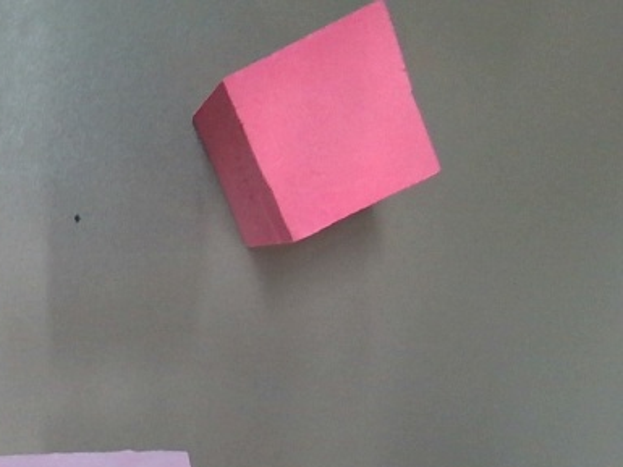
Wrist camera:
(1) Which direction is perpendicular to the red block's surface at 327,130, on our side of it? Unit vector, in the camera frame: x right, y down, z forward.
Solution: (0.34, 0.00, -0.94)
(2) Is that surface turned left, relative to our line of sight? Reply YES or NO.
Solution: NO
